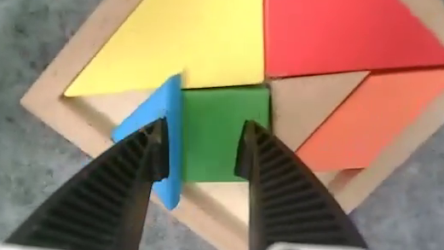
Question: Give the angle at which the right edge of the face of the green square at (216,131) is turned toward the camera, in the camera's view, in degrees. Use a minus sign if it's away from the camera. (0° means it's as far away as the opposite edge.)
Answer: -5

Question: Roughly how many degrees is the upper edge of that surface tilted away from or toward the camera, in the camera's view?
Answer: 22° toward

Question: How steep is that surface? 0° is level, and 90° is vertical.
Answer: 2°

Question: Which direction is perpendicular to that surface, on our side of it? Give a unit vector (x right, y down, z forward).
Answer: [0.09, 0.35, -0.93]

